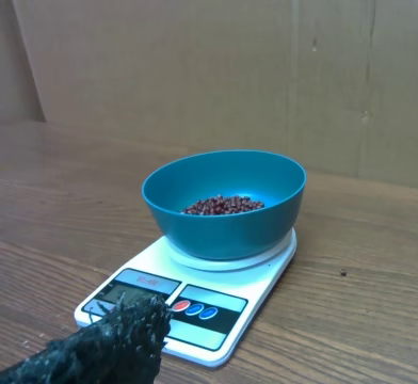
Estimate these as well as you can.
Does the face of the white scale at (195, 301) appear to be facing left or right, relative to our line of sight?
Left
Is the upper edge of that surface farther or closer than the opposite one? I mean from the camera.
Farther
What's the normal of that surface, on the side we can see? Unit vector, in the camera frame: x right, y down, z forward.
[-0.16, -0.84, -0.51]
